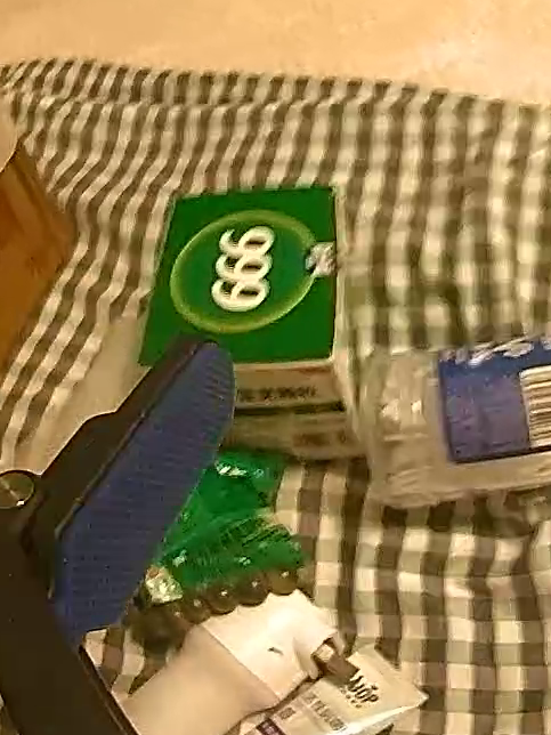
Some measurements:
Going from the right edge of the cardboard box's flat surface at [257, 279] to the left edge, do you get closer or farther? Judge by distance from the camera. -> farther
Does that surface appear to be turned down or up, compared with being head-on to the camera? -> up
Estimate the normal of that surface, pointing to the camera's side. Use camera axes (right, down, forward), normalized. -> (-0.23, -0.53, -0.82)
